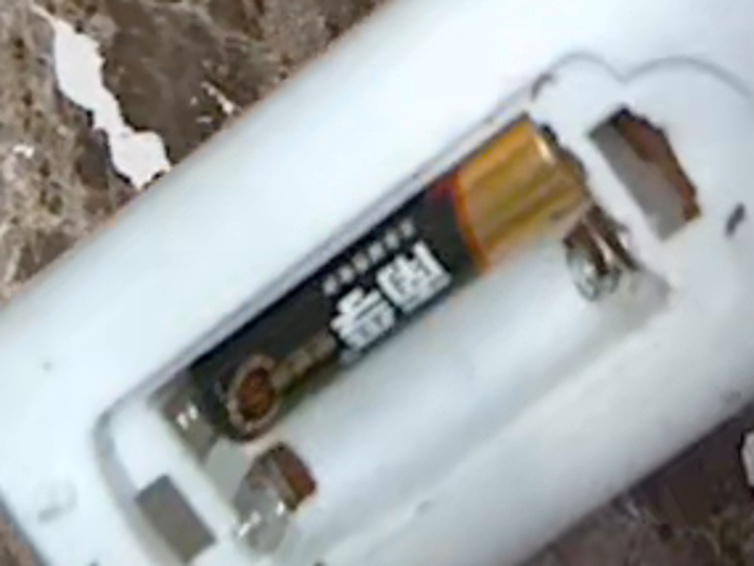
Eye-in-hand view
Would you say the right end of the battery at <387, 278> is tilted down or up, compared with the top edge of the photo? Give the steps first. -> Ends: right <565, 149>; left <198, 415>
Result: up
